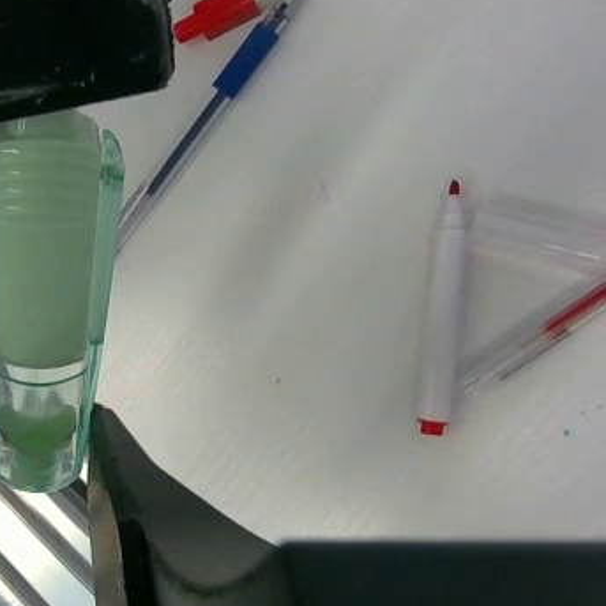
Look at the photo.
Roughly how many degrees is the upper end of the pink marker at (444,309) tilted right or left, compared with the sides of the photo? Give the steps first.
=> Ends: upper (455,181); lower (433,435)
Result: right by 5 degrees
